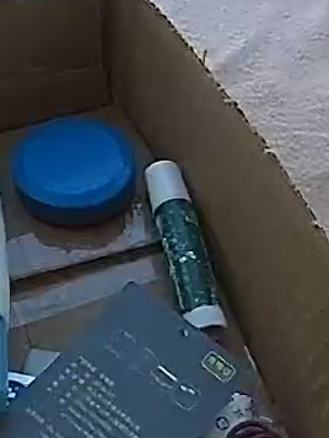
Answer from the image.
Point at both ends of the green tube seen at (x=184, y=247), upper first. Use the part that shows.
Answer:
(x=156, y=161) and (x=208, y=334)
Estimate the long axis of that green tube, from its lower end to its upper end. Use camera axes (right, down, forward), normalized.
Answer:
(-0.25, -0.80, 0.54)
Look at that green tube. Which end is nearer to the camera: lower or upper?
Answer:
the lower end
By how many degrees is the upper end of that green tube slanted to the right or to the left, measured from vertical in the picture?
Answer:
16 deg to the left
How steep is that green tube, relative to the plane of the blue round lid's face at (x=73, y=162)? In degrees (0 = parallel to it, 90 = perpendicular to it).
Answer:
4 deg
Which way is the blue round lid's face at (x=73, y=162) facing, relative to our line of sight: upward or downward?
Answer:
upward
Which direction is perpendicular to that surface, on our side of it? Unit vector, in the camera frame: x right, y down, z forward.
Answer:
(0.05, -0.63, -0.77)
